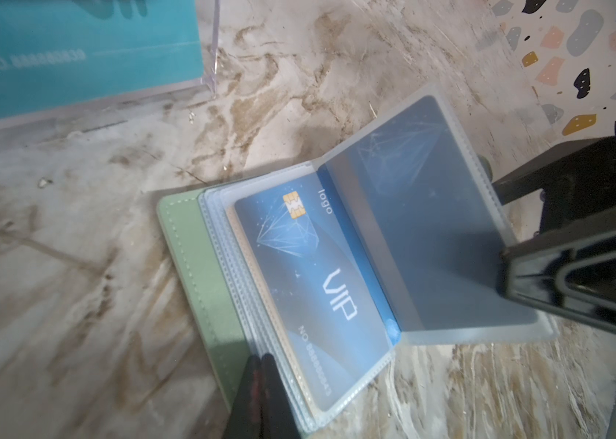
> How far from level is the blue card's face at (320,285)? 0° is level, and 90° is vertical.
3 deg
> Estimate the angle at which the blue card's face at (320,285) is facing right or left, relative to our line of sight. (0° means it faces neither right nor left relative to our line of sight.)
37 deg right
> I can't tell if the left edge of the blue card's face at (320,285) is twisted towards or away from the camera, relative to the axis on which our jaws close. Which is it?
towards the camera
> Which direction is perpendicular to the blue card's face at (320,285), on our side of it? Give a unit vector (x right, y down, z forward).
(0.55, -0.29, -0.78)
